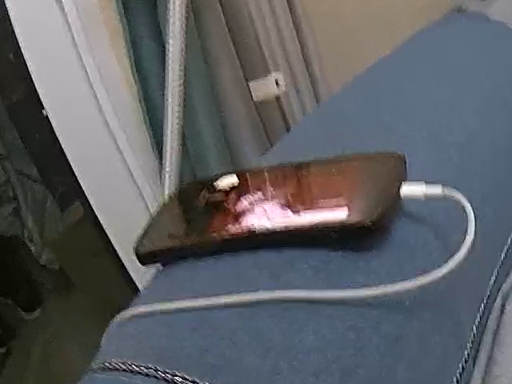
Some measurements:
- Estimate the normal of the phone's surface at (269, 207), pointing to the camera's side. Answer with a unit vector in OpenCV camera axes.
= (-0.31, -0.83, -0.47)
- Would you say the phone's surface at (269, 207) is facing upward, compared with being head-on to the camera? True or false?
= True.
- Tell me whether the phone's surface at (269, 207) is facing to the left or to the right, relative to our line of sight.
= To the left.
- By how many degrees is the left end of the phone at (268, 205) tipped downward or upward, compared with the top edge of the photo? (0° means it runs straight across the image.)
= 11° downward.
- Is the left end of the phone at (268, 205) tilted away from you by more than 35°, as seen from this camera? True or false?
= False.
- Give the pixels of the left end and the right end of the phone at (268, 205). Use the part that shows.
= (132, 237) and (407, 184)
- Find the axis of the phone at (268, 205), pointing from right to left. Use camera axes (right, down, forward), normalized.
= (-0.92, 0.14, 0.36)
